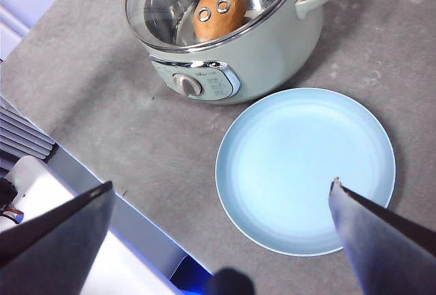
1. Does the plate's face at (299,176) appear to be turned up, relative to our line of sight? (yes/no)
yes
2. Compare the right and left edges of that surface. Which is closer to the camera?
the right edge
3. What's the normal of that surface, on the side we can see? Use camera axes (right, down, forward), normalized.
(-0.37, -0.37, -0.85)
